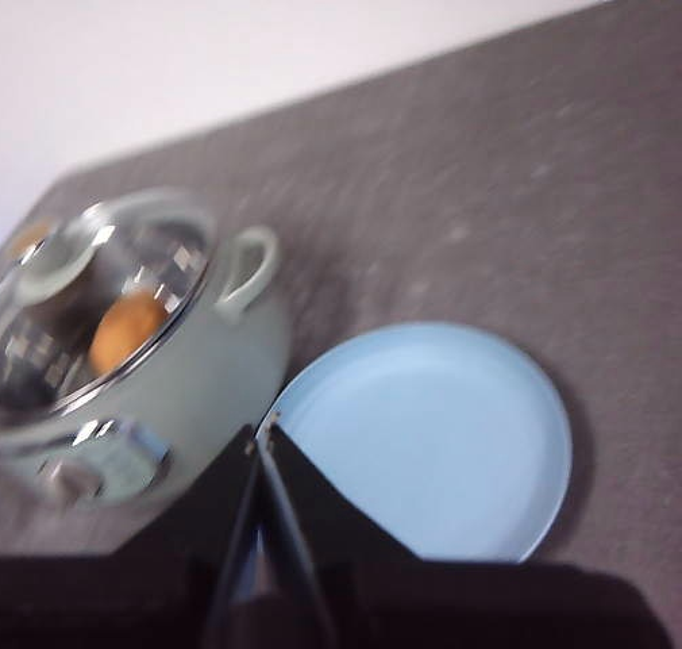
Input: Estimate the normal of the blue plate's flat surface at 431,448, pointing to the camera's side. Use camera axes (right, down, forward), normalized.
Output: x=-0.38, y=-0.62, z=-0.68
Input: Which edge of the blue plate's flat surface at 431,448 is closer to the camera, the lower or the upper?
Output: The lower edge
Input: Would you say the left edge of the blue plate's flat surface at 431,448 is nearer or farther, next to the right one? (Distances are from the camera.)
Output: Farther
